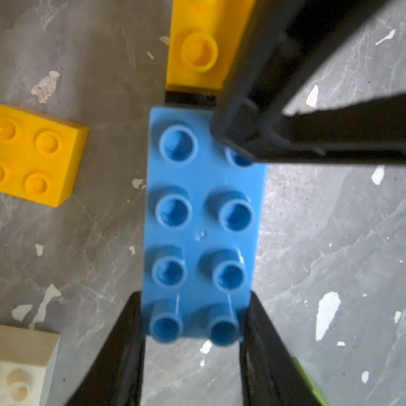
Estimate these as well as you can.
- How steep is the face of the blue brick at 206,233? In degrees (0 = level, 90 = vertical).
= 6 deg.
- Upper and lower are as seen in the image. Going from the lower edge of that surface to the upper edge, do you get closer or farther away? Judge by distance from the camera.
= Closer.
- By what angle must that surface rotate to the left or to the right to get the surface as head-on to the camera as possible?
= Turn it left by 6 deg.
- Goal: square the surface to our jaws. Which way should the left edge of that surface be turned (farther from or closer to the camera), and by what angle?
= Turn it farther from the camera by 1 deg.
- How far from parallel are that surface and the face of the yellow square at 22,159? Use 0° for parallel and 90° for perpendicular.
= 6 deg.
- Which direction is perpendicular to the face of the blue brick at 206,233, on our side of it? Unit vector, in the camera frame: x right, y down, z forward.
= (0.08, 0.34, -0.94)
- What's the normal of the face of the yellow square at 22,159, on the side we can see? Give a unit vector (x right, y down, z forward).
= (0.17, 0.29, -0.94)
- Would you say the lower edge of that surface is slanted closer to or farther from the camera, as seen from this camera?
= Farther.
